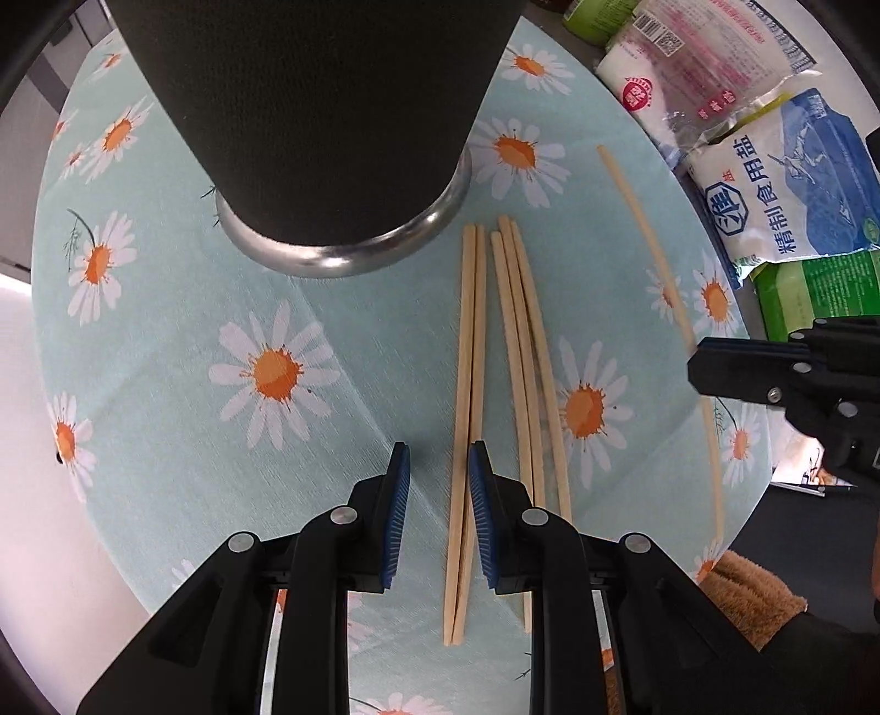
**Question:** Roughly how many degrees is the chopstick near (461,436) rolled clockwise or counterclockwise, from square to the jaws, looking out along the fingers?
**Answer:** 3° clockwise

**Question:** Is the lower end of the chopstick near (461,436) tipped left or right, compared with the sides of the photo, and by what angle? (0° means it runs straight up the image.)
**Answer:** 3° left

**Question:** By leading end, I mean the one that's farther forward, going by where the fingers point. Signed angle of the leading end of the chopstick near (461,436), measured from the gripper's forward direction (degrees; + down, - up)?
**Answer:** -70

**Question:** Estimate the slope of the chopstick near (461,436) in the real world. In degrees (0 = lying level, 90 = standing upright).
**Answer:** 1°

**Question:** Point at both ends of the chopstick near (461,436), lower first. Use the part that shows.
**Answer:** (446,644) and (469,224)

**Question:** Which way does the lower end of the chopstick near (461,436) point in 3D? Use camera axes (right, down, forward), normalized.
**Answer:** [-0.05, 0.99, -0.10]

